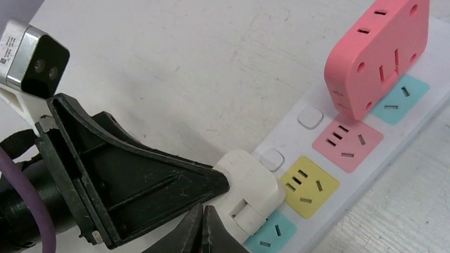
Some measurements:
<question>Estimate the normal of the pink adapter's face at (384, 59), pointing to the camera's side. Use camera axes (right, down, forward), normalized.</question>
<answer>[0.55, 0.45, -0.71]</answer>
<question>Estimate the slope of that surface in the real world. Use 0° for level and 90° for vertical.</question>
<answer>77 degrees.</answer>
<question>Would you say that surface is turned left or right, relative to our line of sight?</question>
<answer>Right.</answer>
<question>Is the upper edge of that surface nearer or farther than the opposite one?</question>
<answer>Nearer.</answer>
